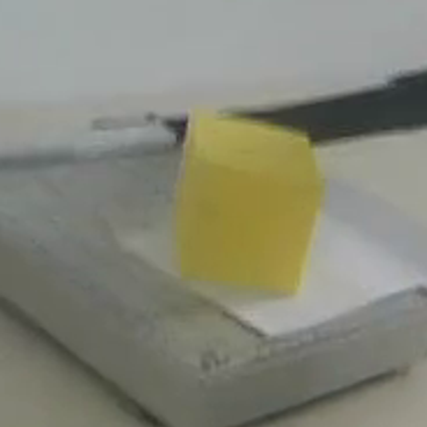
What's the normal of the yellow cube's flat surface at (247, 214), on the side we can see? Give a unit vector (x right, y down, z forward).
[0.08, 0.40, -0.91]
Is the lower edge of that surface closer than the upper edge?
No
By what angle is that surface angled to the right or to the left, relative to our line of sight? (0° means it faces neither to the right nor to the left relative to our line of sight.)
6 degrees to the right
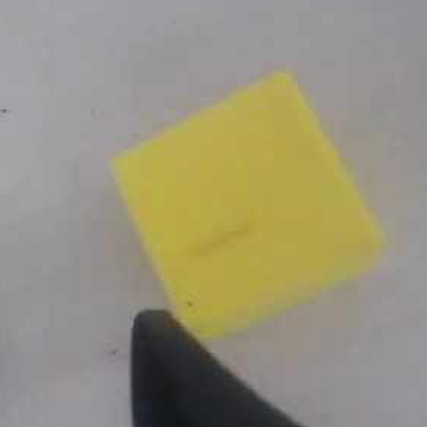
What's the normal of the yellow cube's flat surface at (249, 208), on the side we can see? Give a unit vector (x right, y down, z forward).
[-0.09, -0.26, -0.96]
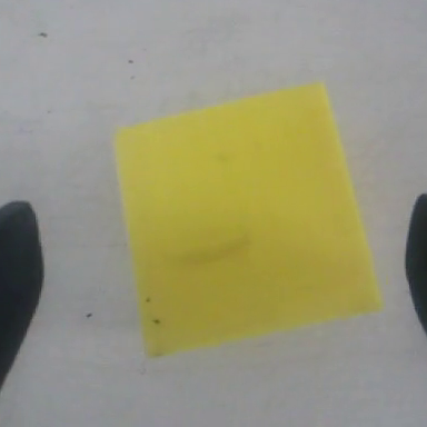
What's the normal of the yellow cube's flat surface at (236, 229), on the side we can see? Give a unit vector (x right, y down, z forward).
[-0.12, -0.14, -0.98]
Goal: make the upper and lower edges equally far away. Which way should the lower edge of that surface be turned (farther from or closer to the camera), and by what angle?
Turn it 6 degrees farther from the camera
